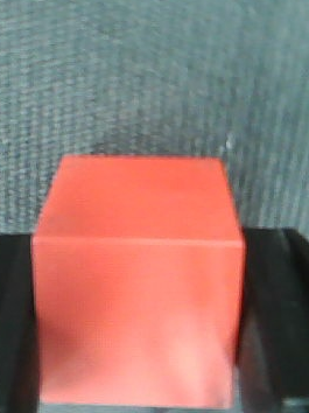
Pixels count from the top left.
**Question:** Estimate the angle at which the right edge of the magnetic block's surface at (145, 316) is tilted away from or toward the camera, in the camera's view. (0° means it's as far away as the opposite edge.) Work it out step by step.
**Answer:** Normal (right, down, forward): [0.01, 0.47, -0.88]
Result: 1 degree toward the camera

